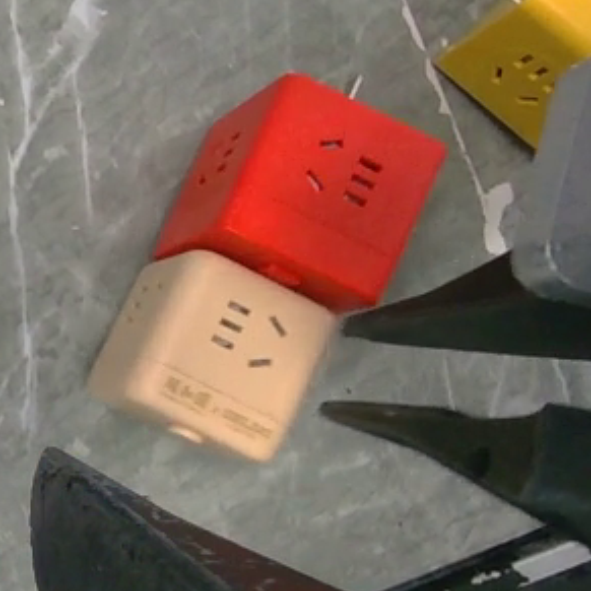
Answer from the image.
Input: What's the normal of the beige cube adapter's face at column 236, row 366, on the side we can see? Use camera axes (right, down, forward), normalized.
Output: [0.47, -0.07, -0.88]
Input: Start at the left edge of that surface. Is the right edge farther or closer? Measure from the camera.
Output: Farther
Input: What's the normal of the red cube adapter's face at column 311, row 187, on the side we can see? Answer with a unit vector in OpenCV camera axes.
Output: [0.50, -0.09, -0.86]
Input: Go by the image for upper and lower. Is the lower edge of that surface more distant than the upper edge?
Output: Nope
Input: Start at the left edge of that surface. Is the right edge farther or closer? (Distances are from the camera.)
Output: Farther
